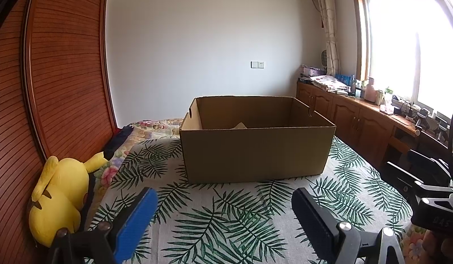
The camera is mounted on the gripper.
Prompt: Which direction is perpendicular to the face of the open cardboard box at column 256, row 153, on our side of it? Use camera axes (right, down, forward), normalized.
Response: (0.06, 0.46, -0.89)

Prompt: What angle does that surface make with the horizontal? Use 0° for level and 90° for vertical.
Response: 87 degrees

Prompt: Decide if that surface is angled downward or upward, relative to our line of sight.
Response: downward

